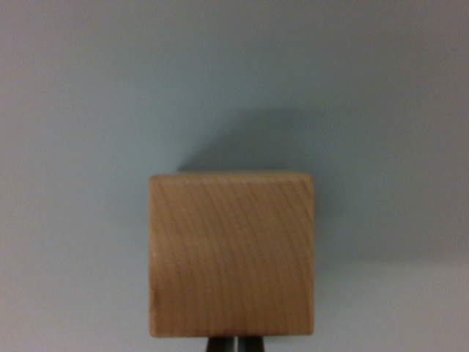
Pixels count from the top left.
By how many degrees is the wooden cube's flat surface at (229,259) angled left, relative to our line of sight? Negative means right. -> 1
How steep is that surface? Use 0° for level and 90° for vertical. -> 1 degree
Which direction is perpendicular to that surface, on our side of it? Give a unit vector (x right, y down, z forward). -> x=-0.01, y=0.05, z=-1.00
